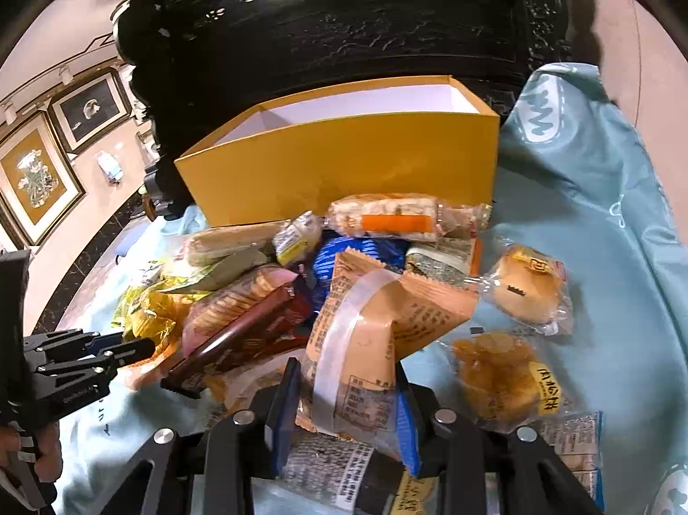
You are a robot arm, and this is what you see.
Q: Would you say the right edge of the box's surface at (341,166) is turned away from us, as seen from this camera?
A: no
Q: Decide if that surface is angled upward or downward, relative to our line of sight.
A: down
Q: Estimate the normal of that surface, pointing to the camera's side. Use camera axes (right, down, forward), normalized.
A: x=-0.20, y=0.70, z=-0.68
